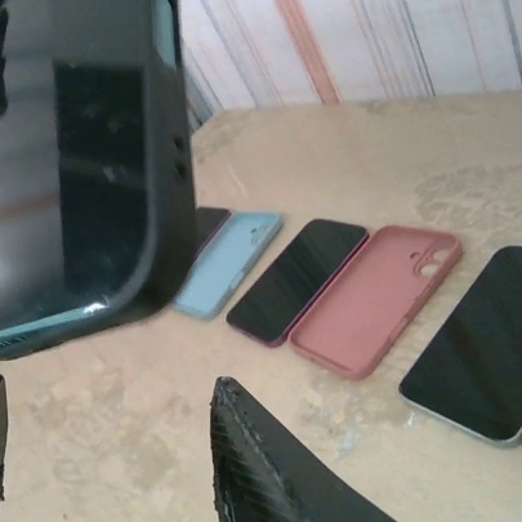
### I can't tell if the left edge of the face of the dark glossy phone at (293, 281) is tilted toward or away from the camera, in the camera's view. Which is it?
away

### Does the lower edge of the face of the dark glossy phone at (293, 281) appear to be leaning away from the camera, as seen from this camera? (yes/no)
no

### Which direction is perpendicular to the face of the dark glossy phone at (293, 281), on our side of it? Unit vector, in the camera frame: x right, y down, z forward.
(-0.42, -0.67, -0.61)

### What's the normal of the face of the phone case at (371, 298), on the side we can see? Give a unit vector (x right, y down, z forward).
(-0.40, -0.67, -0.62)

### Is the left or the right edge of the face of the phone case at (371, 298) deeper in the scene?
left

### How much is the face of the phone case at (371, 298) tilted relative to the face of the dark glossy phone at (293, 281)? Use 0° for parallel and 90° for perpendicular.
1°

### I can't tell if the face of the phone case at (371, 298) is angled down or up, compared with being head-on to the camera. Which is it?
up

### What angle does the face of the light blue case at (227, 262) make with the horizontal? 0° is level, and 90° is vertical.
0°

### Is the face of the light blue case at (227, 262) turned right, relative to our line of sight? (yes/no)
no

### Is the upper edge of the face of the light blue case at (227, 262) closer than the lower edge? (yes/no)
no

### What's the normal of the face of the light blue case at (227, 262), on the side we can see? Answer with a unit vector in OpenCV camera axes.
(-0.41, -0.68, -0.60)

